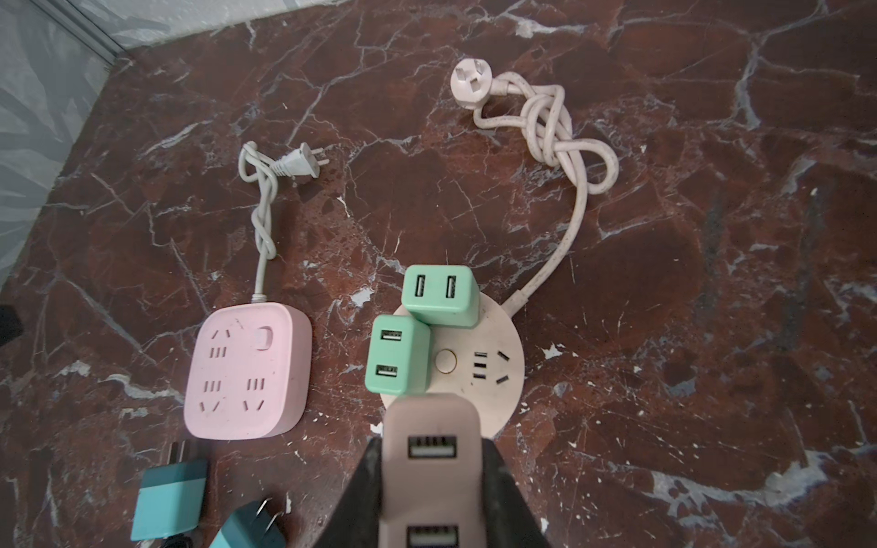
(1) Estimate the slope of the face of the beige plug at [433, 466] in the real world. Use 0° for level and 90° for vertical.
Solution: 16°
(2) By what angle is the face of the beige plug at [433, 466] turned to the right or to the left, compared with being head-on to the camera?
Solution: 1° right
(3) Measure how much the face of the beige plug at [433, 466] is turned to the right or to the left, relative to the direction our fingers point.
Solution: 0°
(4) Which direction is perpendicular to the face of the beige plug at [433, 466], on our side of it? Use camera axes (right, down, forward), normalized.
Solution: x=0.04, y=-0.28, z=-0.96
